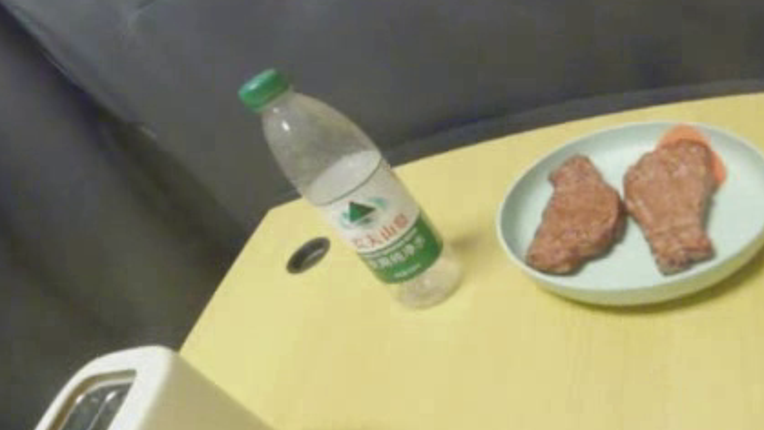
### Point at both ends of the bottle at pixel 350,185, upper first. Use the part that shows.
255,76 and 440,299

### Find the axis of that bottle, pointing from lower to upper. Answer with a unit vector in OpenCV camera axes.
(-0.54, -0.79, -0.29)

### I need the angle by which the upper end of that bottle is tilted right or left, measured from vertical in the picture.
40 degrees left

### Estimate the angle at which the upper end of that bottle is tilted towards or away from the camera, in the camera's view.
13 degrees towards the camera

